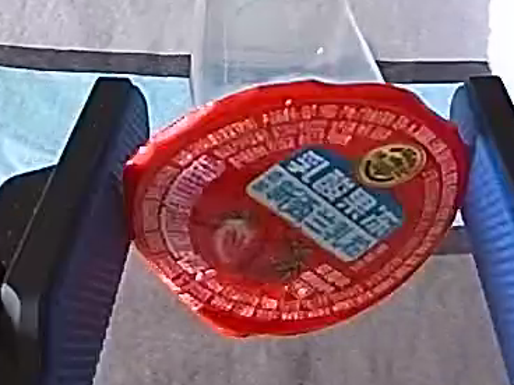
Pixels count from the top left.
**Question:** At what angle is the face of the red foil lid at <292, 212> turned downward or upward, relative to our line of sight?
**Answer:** Down by 38 deg

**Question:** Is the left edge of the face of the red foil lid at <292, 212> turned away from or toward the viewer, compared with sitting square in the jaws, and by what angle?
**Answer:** Toward by 7 deg

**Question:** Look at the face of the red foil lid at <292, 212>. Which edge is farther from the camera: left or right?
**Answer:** Right

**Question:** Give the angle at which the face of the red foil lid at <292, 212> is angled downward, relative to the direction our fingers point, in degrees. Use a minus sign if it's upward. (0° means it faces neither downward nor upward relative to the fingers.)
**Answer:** 1

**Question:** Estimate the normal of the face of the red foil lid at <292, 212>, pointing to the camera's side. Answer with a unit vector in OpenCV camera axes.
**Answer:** [0.09, 0.60, -0.80]

